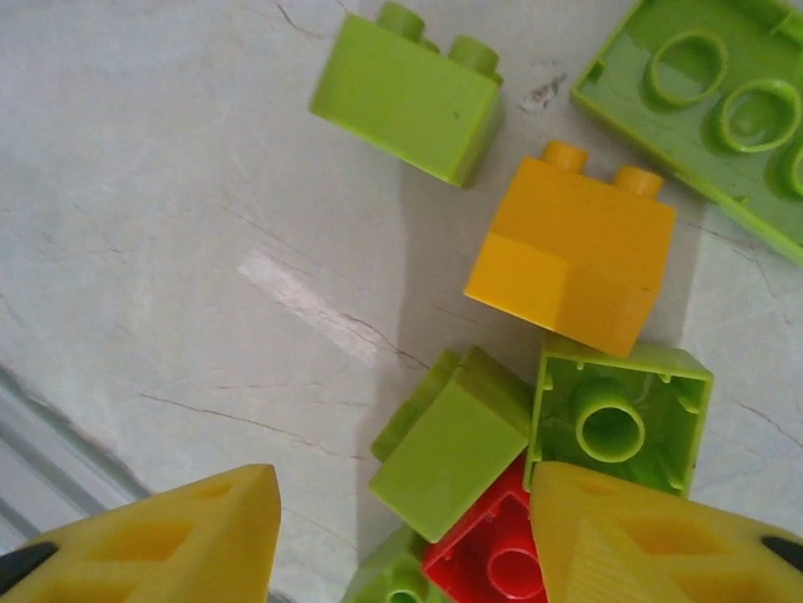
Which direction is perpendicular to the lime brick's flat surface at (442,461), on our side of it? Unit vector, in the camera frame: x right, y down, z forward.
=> x=-0.25, y=0.16, z=-0.96
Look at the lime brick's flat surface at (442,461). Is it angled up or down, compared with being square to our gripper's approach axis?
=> Up.
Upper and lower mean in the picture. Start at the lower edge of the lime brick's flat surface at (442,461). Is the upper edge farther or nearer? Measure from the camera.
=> Nearer.
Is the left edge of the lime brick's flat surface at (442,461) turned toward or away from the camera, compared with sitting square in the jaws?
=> Away.
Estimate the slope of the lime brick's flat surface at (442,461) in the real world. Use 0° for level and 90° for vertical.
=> 0°.
